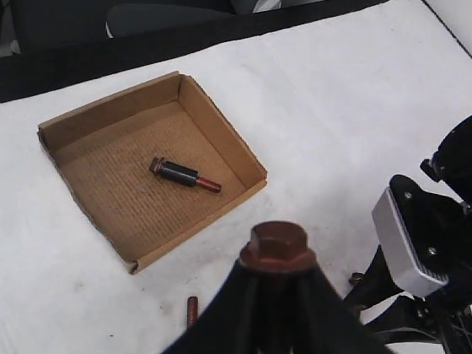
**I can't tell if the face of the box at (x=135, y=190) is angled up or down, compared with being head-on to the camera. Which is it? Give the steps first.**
Normal (right, down, forward): x=0.29, y=-0.45, z=-0.84
Result: Up.

